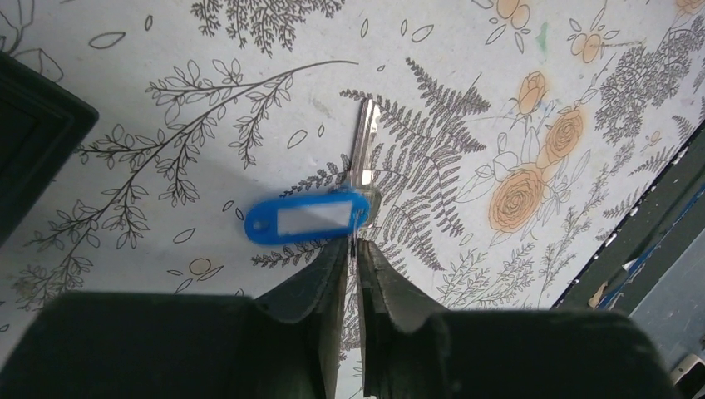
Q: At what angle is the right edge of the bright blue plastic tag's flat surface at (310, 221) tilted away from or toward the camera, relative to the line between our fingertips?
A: Away from the camera by 22°.
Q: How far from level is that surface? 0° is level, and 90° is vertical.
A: 3°.
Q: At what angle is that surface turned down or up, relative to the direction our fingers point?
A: Up by 21°.
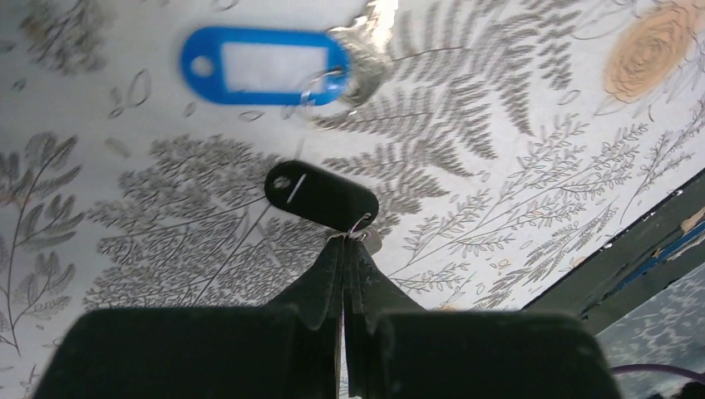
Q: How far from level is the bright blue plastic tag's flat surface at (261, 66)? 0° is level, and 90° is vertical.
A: 3°.
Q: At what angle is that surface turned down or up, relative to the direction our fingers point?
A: Up by 15°.
